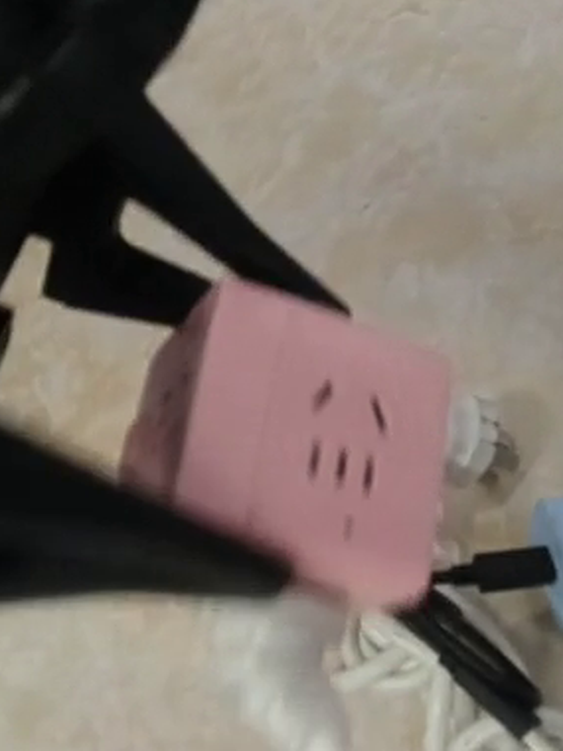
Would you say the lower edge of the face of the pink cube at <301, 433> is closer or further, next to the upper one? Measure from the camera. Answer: Closer
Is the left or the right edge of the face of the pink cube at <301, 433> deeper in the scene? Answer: The right edge
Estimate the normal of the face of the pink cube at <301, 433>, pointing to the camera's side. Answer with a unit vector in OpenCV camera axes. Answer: (0.34, -0.36, -0.87)
